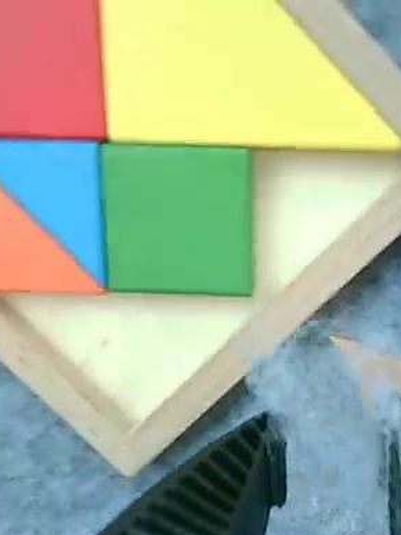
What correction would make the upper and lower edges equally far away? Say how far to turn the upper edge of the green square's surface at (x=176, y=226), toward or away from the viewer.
turn it 4 deg away from the viewer

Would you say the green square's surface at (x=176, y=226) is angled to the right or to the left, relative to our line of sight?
left

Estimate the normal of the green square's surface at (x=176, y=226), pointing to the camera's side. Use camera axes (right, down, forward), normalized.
(-0.23, 0.13, -0.96)

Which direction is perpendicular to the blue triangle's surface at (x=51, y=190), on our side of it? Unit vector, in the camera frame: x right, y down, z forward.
(-0.24, 0.13, -0.96)

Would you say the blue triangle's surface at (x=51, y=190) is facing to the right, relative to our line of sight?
no

